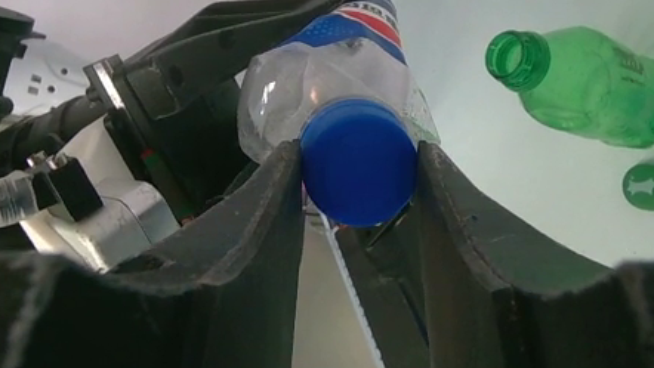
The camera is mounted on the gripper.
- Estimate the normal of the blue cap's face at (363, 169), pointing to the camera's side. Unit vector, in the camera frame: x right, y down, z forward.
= (0.02, 0.35, -0.93)
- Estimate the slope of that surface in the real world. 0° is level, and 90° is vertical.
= 60°.
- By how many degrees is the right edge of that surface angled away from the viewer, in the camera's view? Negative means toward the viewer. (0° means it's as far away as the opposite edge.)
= 5
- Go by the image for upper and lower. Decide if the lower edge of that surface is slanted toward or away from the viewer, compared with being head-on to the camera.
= Away from the viewer.
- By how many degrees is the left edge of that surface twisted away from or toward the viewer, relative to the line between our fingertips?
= 5° toward the viewer.
